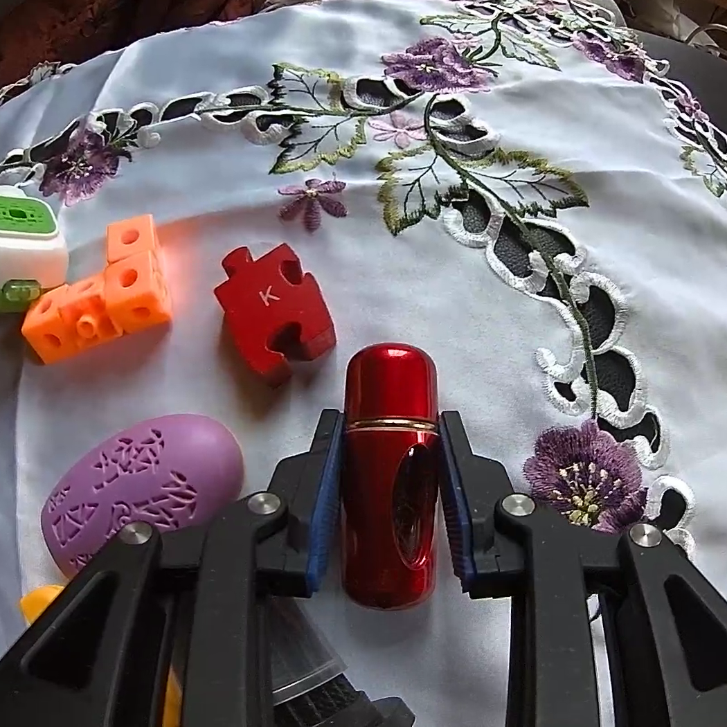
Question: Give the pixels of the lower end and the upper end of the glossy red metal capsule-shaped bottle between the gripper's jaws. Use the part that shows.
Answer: (387,609) and (391,343)

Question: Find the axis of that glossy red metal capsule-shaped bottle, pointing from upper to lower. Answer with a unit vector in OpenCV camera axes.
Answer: [-0.03, 0.96, -0.27]

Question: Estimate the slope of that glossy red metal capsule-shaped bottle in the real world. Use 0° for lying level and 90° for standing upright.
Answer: 3°

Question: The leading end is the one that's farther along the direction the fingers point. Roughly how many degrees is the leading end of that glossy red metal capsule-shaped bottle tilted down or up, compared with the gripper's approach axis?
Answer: Up by 52°

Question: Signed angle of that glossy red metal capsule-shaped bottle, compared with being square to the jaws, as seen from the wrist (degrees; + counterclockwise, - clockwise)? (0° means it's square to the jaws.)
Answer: -1

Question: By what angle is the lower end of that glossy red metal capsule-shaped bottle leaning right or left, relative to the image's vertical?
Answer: Left by 1°

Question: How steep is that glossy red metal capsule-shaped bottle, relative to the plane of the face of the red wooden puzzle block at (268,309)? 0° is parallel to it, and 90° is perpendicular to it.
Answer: 4°

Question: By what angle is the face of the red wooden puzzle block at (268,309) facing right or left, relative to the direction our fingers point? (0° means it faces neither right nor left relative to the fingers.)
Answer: Right by 2°

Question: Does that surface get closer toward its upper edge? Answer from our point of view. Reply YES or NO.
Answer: NO

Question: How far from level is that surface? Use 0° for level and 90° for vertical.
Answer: 1°

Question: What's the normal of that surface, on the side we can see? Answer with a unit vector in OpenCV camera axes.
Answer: [-0.03, -0.34, -0.94]

